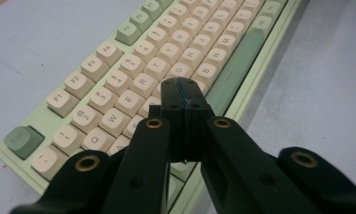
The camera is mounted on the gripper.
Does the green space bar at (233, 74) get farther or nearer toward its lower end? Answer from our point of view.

Nearer

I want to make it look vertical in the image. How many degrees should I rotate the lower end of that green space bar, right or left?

Turn it right by 31 degrees

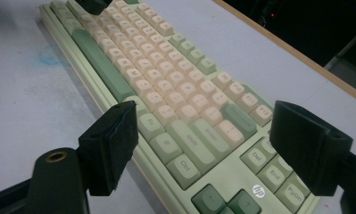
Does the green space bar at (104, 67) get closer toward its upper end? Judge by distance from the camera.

Nope

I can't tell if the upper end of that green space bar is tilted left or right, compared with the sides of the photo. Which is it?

Left

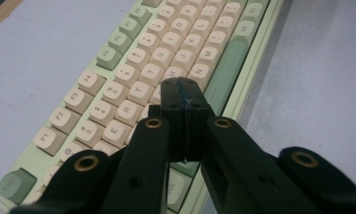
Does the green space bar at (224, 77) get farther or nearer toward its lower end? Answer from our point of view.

Nearer

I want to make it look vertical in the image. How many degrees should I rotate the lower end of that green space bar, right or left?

Turn it right by 24 degrees

